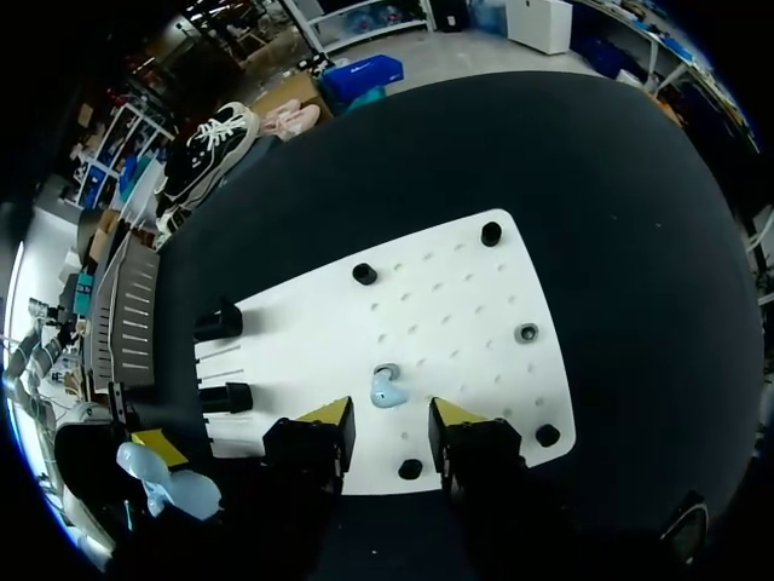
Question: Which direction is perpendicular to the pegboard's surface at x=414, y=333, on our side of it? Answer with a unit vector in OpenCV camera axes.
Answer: (-0.29, -0.24, -0.93)

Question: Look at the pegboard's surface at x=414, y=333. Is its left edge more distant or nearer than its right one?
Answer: More distant

